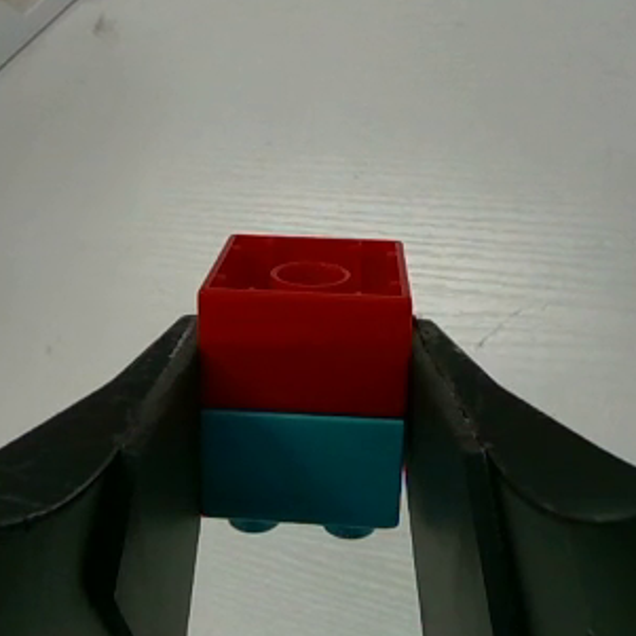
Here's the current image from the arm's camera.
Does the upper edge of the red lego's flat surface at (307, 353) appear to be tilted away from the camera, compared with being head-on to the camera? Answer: No
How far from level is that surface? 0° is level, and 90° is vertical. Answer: 36°
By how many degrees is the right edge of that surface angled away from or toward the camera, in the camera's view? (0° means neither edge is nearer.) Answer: Toward by 3°
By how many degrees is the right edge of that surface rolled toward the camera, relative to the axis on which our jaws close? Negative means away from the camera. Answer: 2
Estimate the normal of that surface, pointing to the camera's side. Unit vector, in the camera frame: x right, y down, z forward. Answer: [-0.03, 0.27, -0.96]
